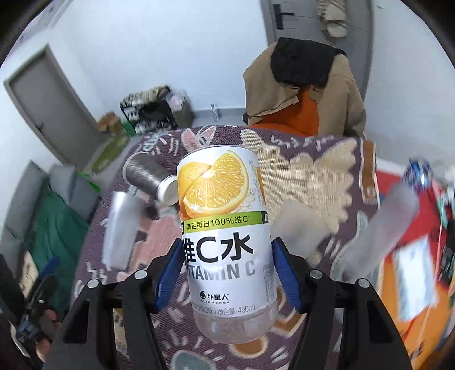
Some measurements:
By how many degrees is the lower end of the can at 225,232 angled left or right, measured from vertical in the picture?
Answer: Right by 7 deg
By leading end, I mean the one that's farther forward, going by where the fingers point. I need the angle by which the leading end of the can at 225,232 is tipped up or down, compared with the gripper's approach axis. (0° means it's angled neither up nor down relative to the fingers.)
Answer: Up by 63 deg
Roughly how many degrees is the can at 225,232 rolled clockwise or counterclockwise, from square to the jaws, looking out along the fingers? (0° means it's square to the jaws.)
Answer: Counterclockwise by 8 deg
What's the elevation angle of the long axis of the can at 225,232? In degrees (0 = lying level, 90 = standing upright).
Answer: 20 deg
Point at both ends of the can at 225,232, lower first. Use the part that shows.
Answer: 236,318 and 215,145
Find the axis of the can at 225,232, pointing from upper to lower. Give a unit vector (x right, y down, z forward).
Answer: [0.12, 0.96, -0.26]
